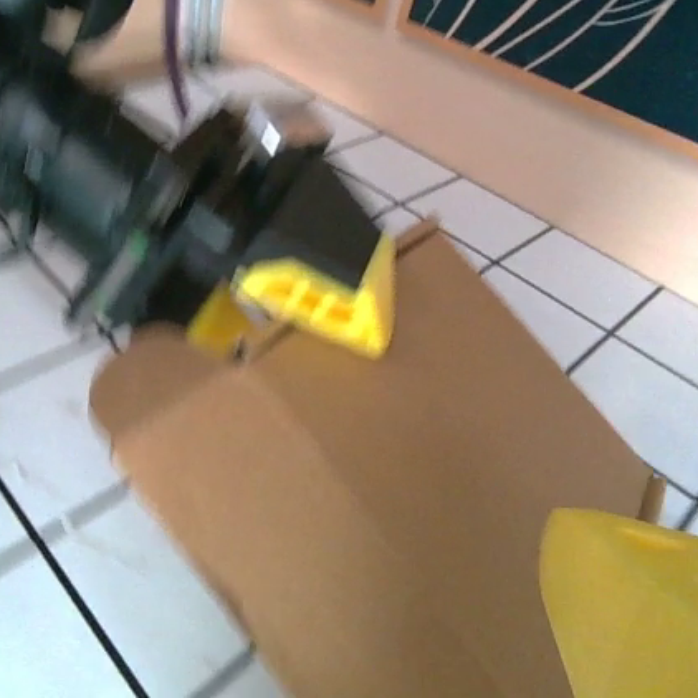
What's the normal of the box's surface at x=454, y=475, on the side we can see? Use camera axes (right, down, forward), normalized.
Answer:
x=0.59, y=-0.50, z=-0.63
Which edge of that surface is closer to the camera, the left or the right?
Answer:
the left edge
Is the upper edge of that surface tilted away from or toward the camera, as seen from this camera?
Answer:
away from the camera
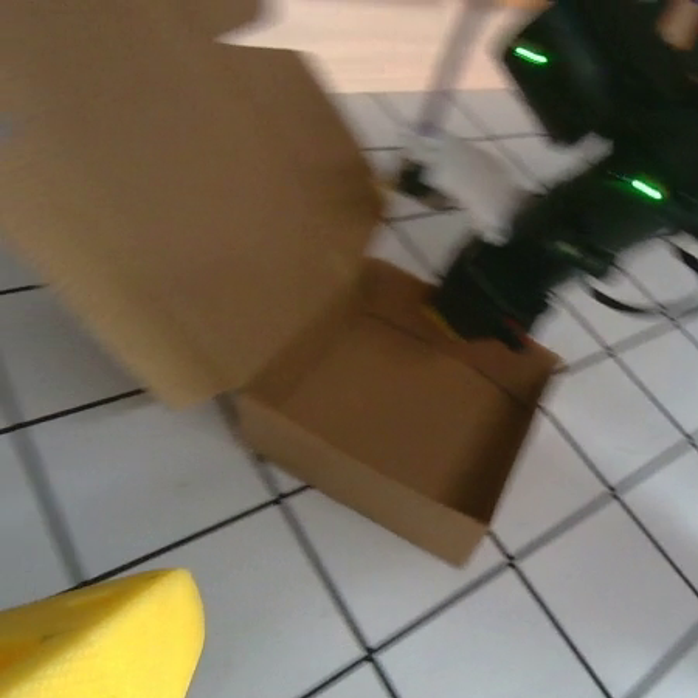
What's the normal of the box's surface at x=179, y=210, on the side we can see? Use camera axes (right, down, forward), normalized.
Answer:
x=0.64, y=-0.23, z=-0.73
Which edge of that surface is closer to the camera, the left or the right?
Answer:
the left edge
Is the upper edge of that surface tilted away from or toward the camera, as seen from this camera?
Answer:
away from the camera
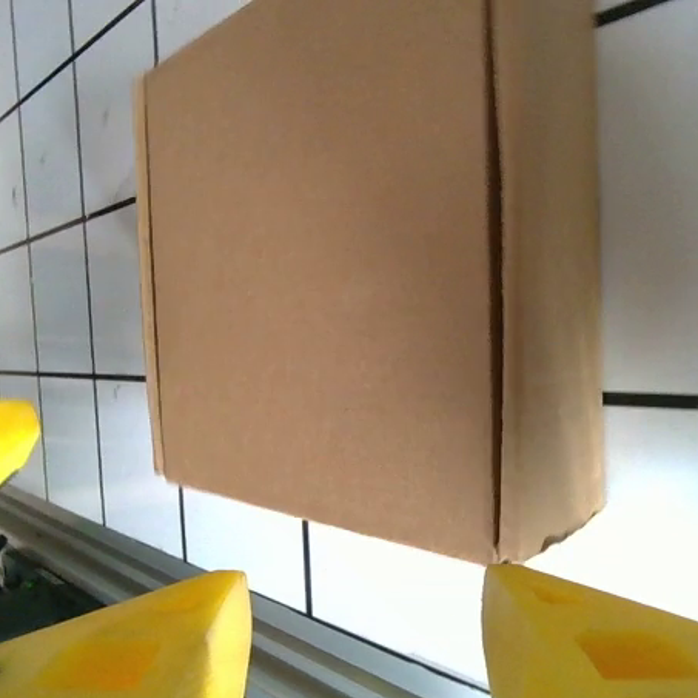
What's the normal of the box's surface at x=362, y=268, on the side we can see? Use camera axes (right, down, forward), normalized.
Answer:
x=-0.69, y=0.01, z=-0.73
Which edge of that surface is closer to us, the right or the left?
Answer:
the right edge
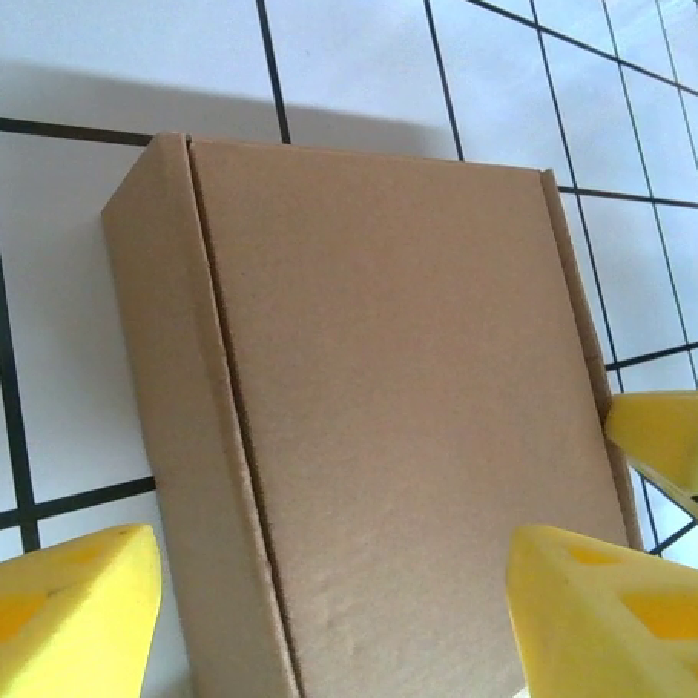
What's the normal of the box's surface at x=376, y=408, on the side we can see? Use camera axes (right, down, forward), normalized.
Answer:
x=0.63, y=-0.18, z=-0.76
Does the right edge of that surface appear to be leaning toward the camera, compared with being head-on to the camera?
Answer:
no
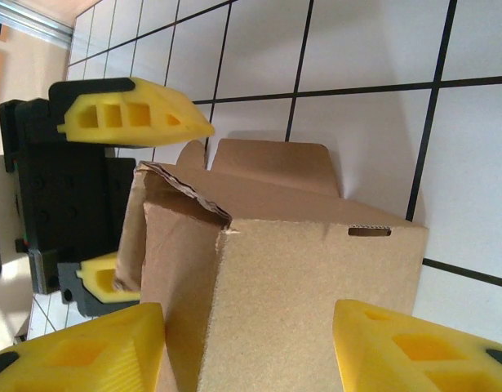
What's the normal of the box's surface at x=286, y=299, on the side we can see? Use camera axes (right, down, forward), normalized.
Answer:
x=0.70, y=0.14, z=-0.70
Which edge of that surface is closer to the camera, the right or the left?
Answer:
the left edge
